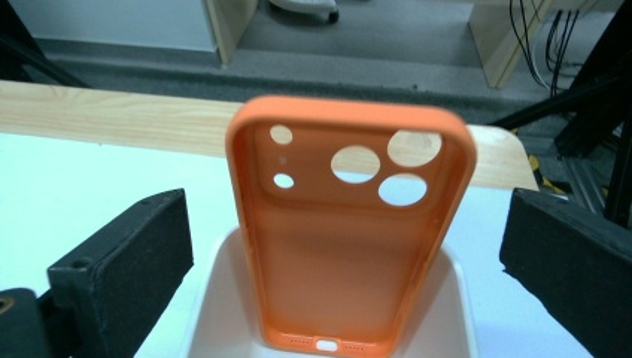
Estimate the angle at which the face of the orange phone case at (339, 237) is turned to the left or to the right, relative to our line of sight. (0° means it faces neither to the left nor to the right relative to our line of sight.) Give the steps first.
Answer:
Normal (right, down, forward): (-0.12, 0.63, -0.77)
Result: left by 6 degrees
